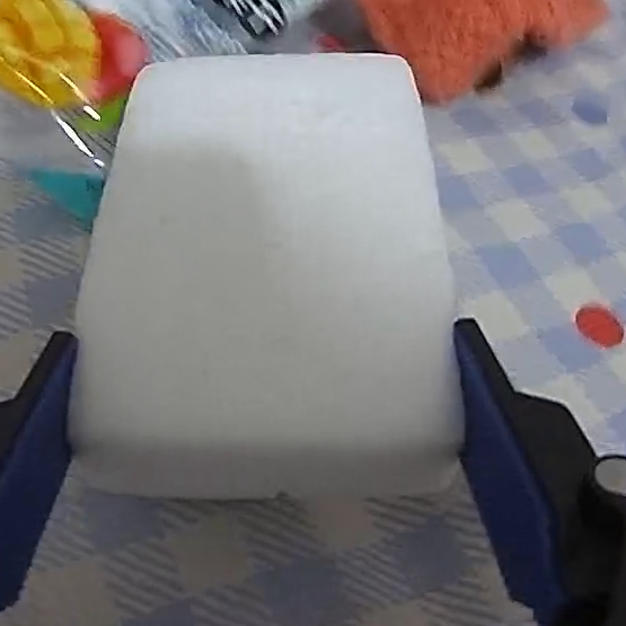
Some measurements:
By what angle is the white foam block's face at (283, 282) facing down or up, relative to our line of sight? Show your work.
Normal (right, down, forward): (0.05, -0.55, -0.84)
Result: 36° up
